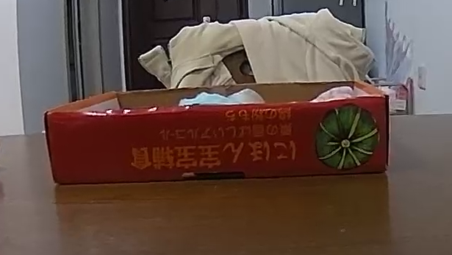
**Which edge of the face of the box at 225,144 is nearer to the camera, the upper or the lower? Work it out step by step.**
Normal (right, down, forward): (-0.10, 0.17, -0.98)
Result: upper

